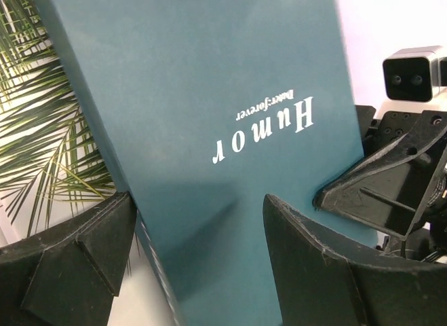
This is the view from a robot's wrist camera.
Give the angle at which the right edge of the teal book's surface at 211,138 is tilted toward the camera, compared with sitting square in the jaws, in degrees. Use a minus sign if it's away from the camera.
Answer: -31
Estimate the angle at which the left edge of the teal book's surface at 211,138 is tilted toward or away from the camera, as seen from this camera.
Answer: 31 deg toward the camera
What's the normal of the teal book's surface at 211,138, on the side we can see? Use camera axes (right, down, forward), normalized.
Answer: x=0.55, y=0.08, z=-0.83
